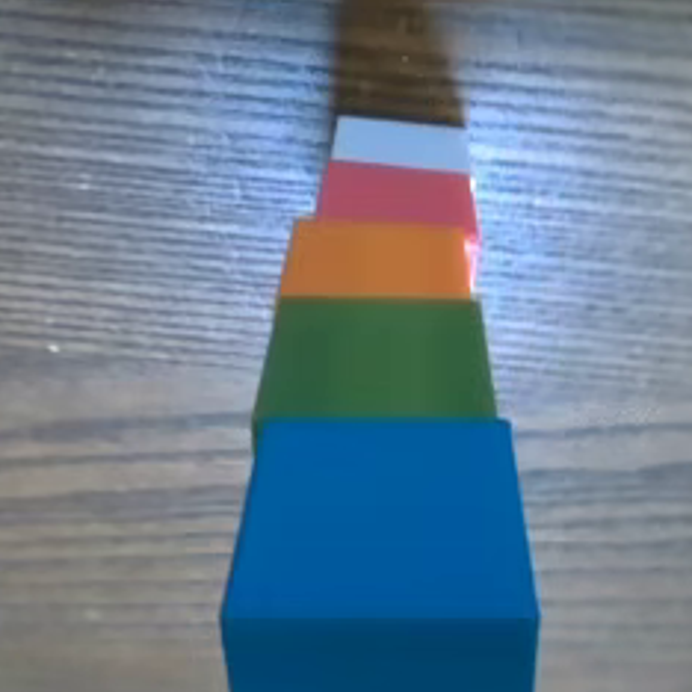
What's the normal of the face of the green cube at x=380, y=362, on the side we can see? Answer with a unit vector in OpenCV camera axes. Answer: x=-0.03, y=-0.72, z=-0.70
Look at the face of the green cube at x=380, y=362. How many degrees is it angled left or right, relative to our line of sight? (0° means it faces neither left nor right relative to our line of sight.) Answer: 0°
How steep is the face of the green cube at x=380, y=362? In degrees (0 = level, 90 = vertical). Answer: 77°
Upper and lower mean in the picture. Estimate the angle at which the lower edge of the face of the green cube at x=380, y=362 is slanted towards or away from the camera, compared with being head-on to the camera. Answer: 45° towards the camera
